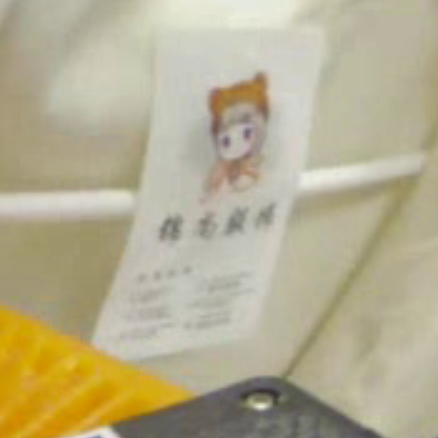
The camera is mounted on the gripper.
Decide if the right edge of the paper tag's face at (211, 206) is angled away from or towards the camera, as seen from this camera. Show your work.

Normal (right, down, forward): x=0.68, y=0.27, z=-0.68
Result: away

